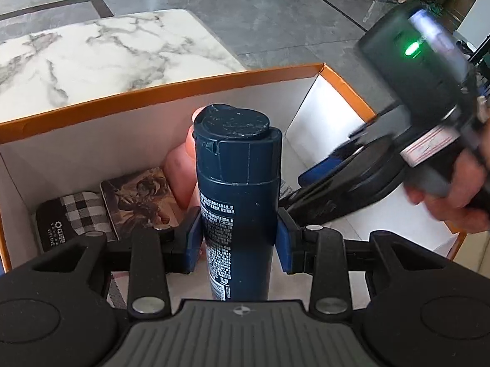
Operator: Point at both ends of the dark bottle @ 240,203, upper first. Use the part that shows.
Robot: 240,104 and 240,301
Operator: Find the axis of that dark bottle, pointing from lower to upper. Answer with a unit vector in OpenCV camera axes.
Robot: [0.01, -0.90, -0.44]
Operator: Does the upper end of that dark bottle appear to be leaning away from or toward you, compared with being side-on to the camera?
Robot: toward
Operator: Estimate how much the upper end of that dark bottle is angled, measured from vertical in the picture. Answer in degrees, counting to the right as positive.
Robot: 0
